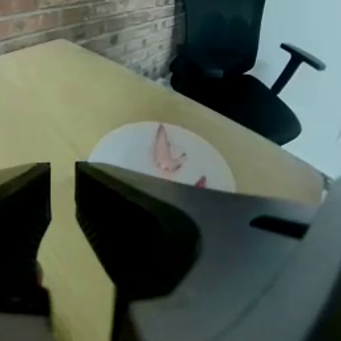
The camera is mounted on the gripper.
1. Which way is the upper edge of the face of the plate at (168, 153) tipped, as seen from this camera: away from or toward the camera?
Away
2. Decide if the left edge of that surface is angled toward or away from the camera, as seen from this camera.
Toward
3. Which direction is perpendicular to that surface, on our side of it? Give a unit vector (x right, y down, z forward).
[0.24, -0.45, -0.86]
